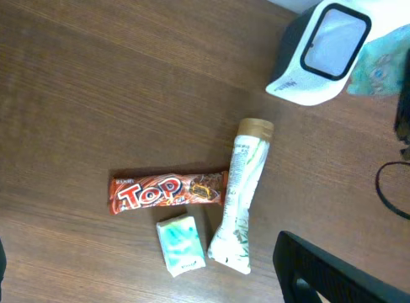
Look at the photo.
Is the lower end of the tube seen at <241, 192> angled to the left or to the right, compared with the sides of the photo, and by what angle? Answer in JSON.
{"direction": "left", "degrees": 13}
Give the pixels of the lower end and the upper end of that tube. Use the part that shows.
<224, 267> and <257, 119>
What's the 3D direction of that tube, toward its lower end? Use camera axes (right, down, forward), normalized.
[-0.22, 0.97, -0.10]
